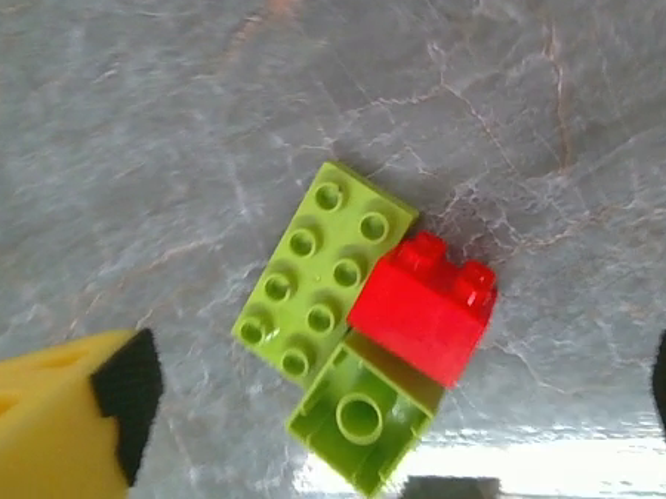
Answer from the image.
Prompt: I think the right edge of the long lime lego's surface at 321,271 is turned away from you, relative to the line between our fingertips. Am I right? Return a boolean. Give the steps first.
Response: Normal (right, down, forward): x=-0.39, y=0.17, z=-0.91
Line between the fingertips: x=0.99, y=0.01, z=-0.12
Result: false

